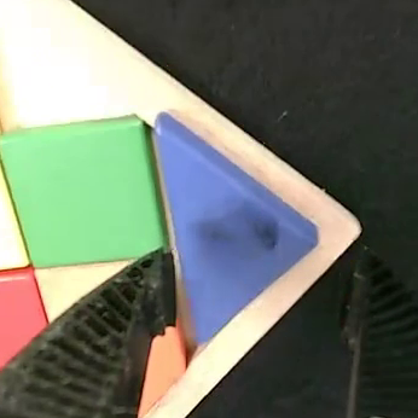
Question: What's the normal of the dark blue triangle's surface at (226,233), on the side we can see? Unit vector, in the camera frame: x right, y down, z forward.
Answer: (-0.11, 0.44, -0.89)

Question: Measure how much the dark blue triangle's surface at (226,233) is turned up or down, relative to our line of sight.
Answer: Down by 29°

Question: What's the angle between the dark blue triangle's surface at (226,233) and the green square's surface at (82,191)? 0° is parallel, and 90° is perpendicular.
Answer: 4°

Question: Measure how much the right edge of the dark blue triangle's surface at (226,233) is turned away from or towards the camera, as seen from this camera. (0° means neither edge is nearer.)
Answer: Towards by 5°

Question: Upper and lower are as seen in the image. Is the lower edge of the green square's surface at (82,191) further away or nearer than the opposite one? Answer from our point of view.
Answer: Further away

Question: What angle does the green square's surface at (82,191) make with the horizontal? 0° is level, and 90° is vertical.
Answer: 2°

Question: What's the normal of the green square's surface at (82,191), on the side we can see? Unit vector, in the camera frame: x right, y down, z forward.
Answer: (-0.05, 0.41, -0.91)

